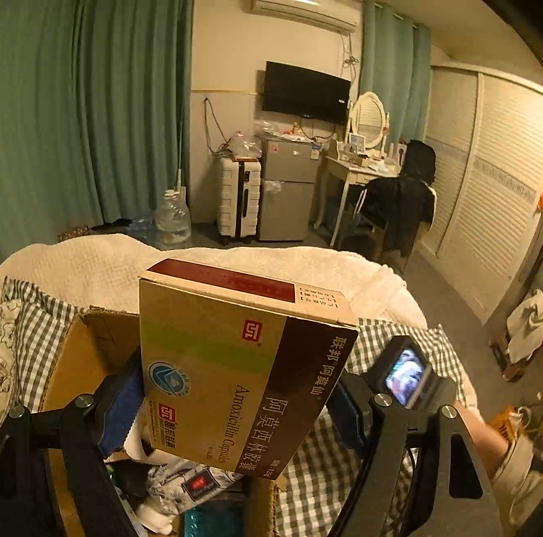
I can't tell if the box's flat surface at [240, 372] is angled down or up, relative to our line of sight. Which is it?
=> down
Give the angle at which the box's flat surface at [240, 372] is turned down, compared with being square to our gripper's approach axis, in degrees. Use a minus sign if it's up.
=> 4
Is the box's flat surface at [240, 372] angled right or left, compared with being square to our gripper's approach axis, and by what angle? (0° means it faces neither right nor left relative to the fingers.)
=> left by 11 degrees
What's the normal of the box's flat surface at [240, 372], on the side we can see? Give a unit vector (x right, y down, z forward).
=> x=-0.03, y=0.27, z=-0.96
